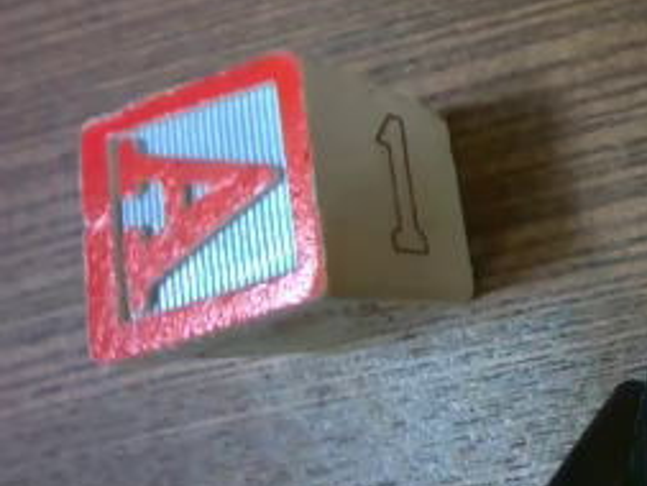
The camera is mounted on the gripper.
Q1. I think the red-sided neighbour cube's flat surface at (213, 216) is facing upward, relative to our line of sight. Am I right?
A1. Yes.

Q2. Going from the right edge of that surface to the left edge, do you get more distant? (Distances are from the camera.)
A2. Yes.

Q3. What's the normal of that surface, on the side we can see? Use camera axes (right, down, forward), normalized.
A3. [-0.61, -0.07, -0.79]

